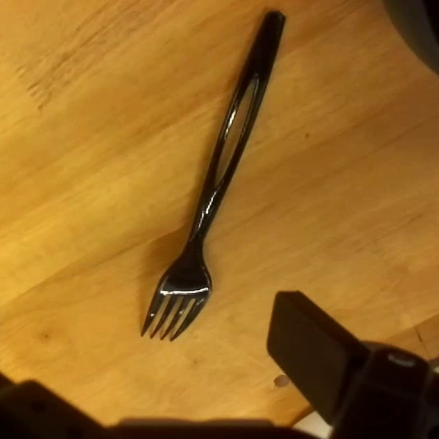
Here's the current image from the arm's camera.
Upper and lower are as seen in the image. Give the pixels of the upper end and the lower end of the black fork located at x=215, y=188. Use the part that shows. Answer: x=275, y=11 and x=164, y=343
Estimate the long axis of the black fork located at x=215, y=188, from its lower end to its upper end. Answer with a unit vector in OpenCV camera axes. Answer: x=0.29, y=-0.93, z=-0.22
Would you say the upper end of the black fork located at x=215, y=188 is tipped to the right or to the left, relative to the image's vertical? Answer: Right.
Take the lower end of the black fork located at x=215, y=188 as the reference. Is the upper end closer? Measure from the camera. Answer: Yep.
